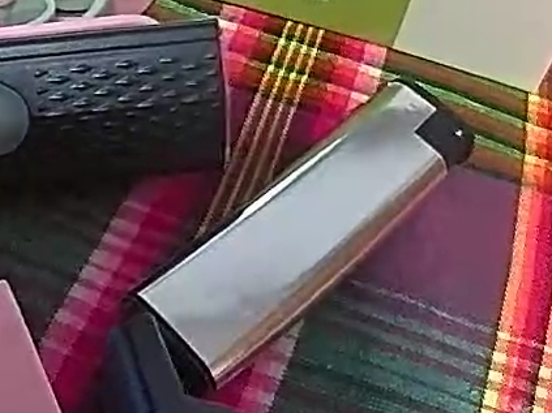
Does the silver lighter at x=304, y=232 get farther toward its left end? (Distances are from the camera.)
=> No
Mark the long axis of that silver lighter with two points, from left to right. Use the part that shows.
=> x=160, y=357 and x=441, y=99
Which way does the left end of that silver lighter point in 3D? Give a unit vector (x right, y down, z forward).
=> [-0.66, 0.56, -0.51]
